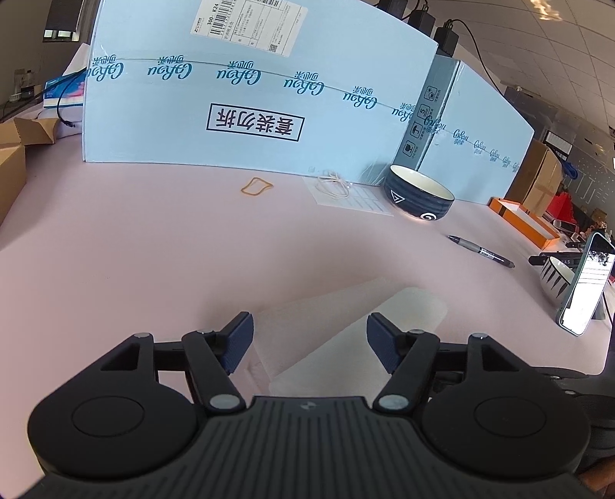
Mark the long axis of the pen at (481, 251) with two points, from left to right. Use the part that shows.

(447, 236) and (514, 266)

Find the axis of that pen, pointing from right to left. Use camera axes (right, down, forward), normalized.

x=-0.94, y=-0.33, z=0.03

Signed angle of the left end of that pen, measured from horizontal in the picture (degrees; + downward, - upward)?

-24

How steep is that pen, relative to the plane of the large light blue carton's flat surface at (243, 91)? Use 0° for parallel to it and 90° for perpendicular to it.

33 degrees.

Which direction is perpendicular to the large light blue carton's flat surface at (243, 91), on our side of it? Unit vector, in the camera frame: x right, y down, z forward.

x=0.33, y=0.62, z=-0.72

